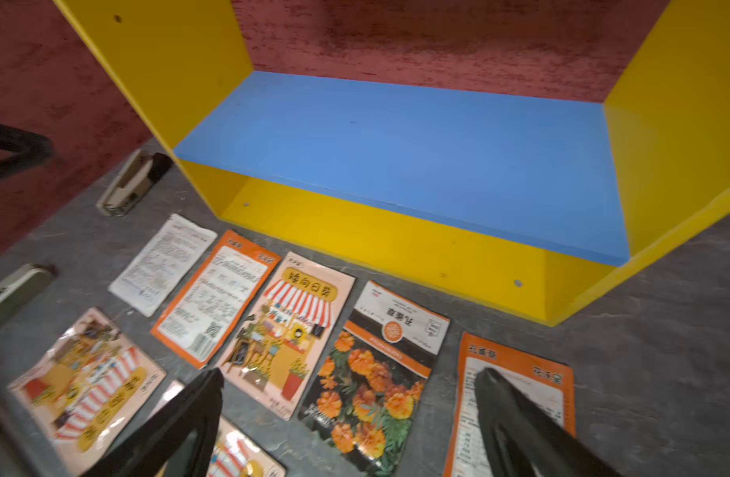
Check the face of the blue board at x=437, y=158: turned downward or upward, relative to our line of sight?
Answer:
Up
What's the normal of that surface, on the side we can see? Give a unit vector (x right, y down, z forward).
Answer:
x=-0.05, y=-0.56, z=-0.83
